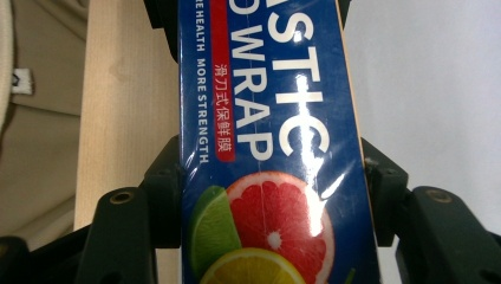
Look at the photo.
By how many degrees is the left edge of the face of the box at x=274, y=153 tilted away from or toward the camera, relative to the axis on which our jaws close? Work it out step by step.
Normal (right, down, forward): (0.02, -0.13, -0.99)
Line between the fingertips: (1.00, 0.01, 0.01)
Result: toward the camera by 1 deg
